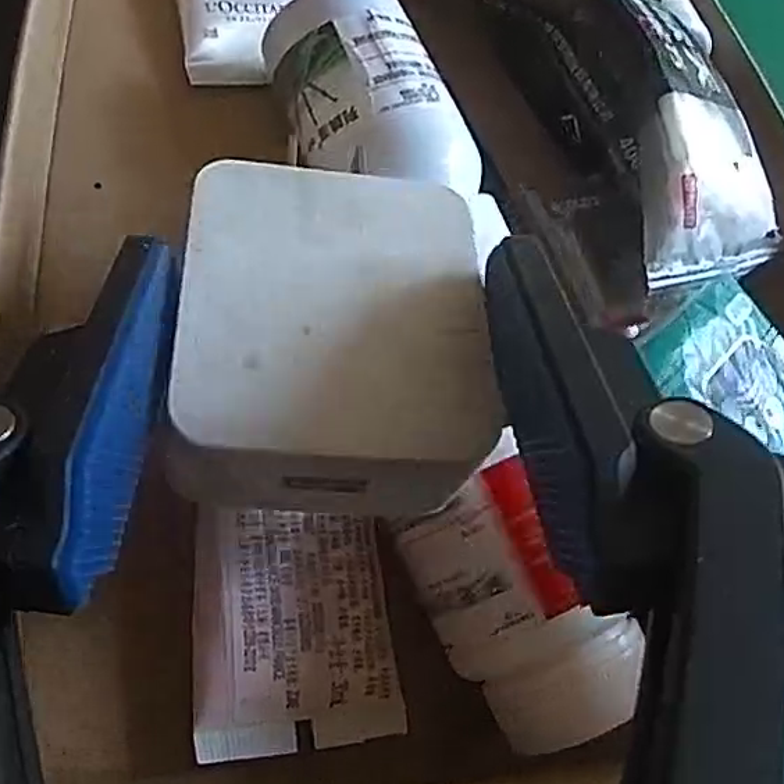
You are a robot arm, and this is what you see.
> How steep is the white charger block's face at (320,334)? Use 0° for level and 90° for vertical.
14 degrees.
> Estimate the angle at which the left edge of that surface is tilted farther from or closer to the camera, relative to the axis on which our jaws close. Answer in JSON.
{"direction": "closer", "degrees": 6}
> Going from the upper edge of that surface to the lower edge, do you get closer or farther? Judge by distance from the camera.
Closer.
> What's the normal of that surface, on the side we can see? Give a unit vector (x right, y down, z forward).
[0.17, -0.30, -0.94]
